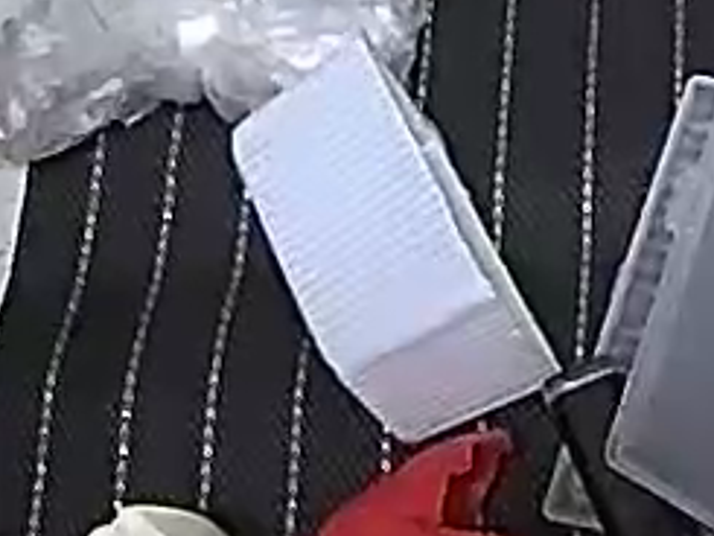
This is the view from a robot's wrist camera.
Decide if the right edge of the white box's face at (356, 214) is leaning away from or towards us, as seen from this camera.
Towards us

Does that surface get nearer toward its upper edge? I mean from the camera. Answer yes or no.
No

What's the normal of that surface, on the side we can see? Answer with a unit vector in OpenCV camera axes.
[-0.49, -0.37, -0.79]

